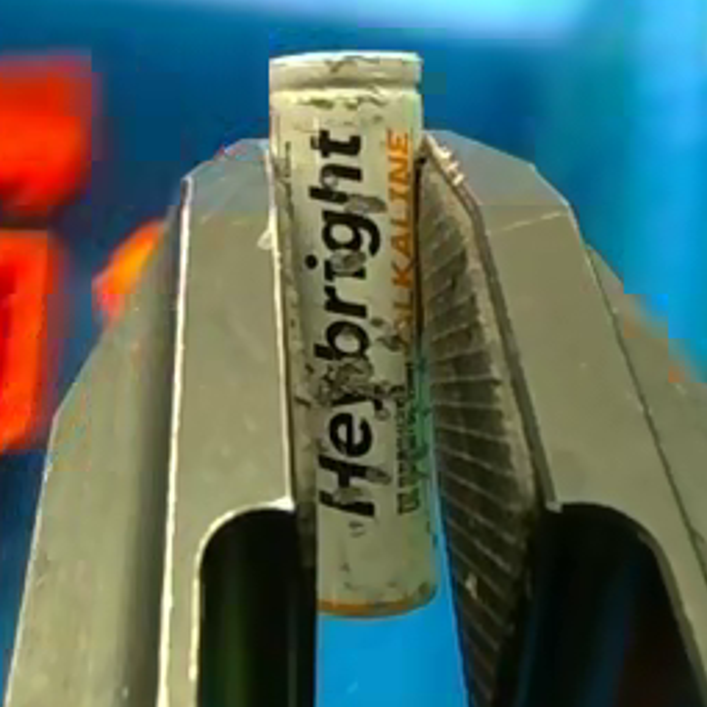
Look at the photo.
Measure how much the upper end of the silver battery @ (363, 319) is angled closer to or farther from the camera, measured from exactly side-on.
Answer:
closer by 10 deg
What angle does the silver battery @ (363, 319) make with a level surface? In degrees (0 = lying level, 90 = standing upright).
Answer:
15 deg
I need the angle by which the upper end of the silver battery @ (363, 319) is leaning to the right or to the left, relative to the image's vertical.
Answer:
left by 5 deg
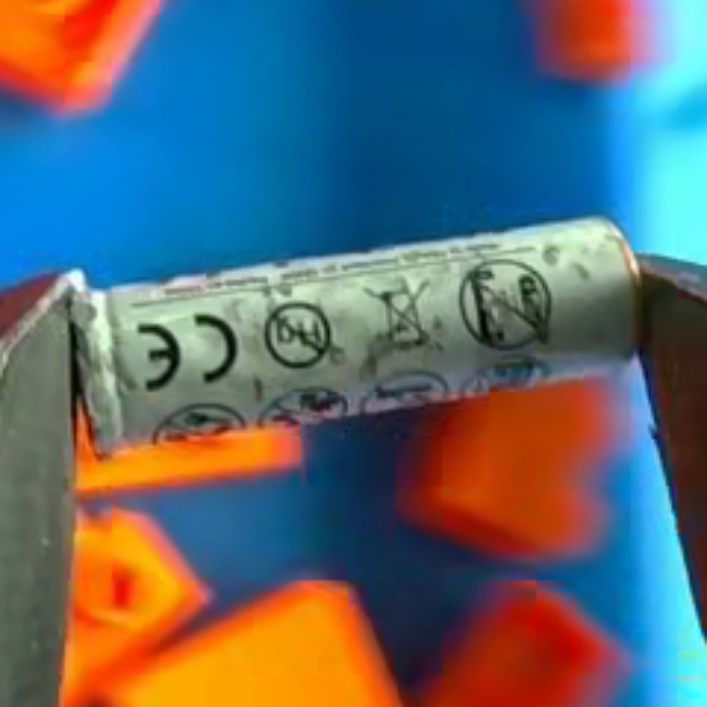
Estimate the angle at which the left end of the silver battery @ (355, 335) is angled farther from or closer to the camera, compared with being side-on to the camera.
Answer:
closer by 8 deg
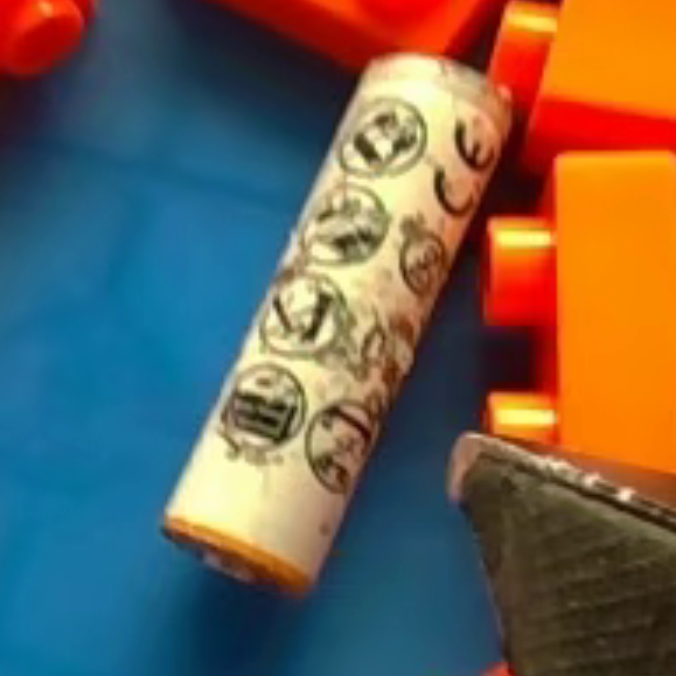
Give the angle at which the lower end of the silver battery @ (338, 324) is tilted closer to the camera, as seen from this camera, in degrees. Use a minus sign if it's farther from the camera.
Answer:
21
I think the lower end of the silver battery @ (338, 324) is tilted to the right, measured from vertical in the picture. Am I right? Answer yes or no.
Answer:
no
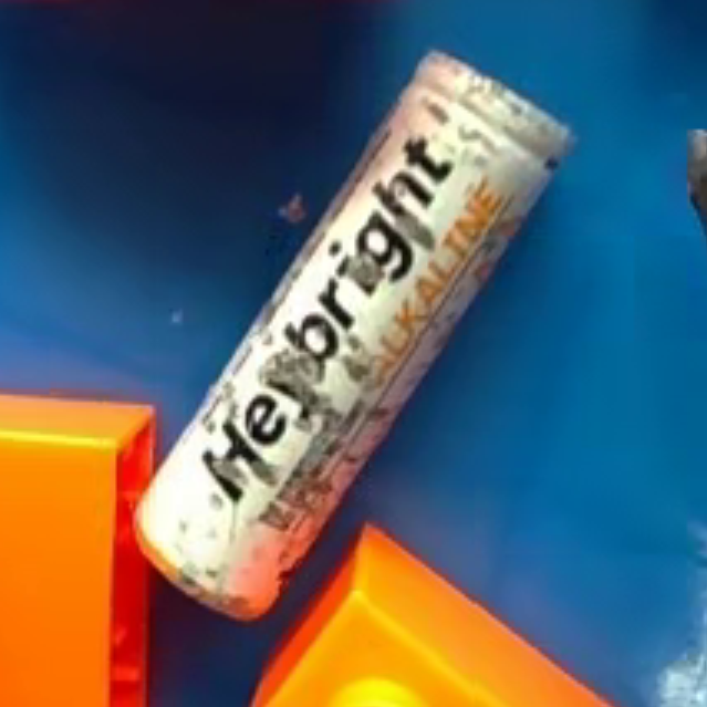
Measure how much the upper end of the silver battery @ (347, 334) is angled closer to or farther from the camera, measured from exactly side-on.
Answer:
closer by 8 deg
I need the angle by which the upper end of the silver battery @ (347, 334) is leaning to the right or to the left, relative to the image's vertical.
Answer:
right by 32 deg
